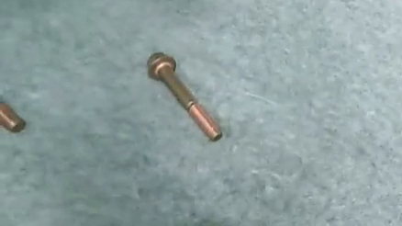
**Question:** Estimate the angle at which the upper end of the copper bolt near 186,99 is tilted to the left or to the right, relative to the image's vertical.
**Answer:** Left by 38 degrees.

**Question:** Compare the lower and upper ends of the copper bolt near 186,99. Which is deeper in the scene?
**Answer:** Upper.

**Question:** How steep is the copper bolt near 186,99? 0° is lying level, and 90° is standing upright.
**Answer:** 3 degrees.

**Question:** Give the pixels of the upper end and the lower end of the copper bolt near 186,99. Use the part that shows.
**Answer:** 151,54 and 218,139

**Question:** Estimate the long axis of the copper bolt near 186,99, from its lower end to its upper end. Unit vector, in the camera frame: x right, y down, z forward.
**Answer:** (-0.52, -0.67, 0.54)

